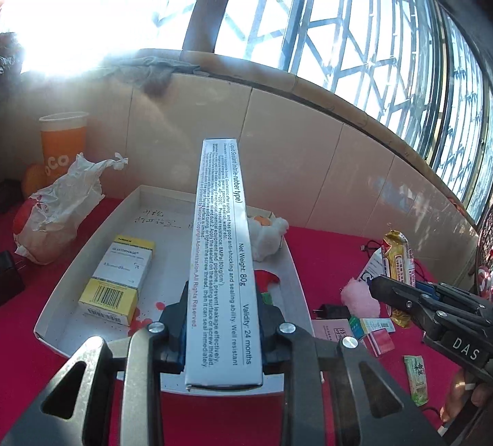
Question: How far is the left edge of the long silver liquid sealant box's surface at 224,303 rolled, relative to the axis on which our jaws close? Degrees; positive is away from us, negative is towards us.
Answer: 2

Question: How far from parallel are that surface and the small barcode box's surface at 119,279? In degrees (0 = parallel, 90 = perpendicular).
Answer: 22°

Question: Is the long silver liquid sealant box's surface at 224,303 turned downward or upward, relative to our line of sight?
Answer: Up

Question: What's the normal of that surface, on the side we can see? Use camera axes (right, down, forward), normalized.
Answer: x=0.08, y=-0.66, z=-0.75

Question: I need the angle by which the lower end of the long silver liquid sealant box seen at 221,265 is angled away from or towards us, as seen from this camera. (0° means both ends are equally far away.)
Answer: 43° towards

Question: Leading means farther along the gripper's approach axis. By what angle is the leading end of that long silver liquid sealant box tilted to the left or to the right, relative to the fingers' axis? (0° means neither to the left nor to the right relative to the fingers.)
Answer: 1° left

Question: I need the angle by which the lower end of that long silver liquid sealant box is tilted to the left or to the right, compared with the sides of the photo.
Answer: 1° right

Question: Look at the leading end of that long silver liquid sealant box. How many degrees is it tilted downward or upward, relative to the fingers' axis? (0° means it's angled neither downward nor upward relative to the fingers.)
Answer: 37° up

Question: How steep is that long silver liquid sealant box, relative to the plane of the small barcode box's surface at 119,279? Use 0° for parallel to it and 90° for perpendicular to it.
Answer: 17°

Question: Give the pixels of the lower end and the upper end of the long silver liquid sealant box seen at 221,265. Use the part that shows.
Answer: 223,390 and 219,139

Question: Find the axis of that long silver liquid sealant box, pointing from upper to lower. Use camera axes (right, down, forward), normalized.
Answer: x=0.09, y=0.76, z=-0.64

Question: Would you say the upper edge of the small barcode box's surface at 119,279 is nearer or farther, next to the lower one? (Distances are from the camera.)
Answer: Farther

